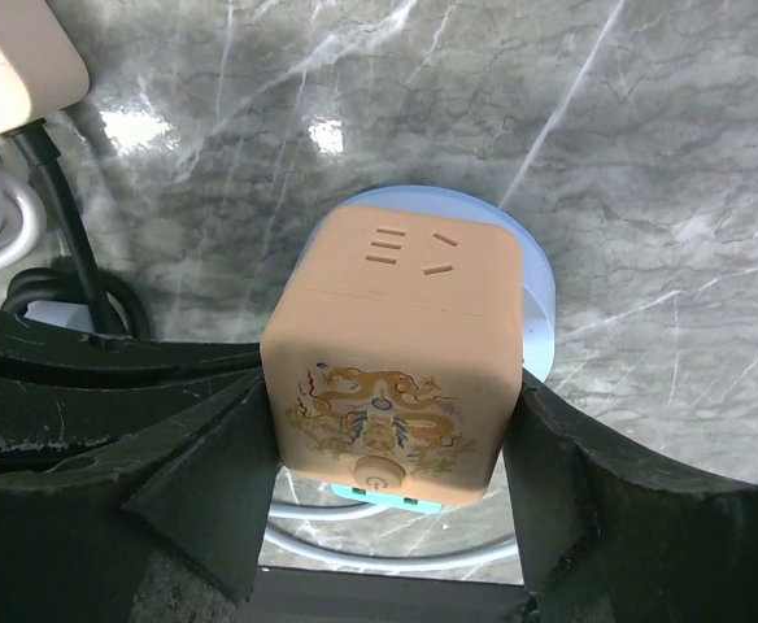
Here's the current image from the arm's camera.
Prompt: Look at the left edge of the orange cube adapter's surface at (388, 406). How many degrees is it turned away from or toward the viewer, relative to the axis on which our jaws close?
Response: 10° away

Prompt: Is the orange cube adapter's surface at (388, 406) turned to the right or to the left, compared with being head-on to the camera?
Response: left

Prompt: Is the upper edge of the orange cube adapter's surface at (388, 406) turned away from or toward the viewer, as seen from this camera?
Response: toward

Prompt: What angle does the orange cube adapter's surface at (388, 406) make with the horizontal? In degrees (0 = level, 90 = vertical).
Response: 9°

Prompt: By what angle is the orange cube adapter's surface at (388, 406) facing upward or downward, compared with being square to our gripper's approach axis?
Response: 18° up

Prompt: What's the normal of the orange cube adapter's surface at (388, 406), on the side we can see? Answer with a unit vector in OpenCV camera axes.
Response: x=-0.23, y=0.52, z=-0.82

